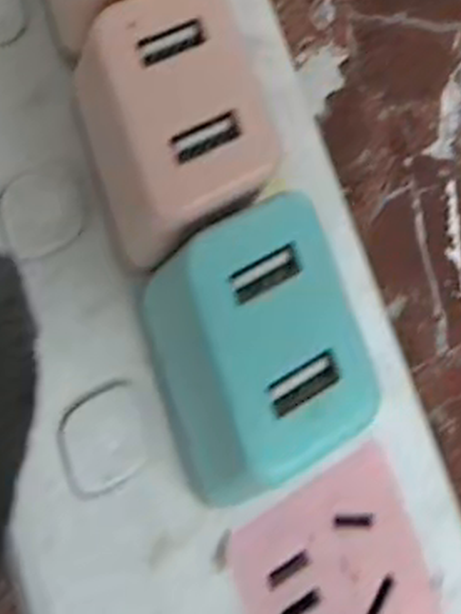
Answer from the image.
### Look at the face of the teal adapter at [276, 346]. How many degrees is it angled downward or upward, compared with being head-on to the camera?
upward by 7°

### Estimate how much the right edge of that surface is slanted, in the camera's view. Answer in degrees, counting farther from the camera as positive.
15

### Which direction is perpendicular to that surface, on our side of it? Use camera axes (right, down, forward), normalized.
(0.22, -0.14, -0.96)

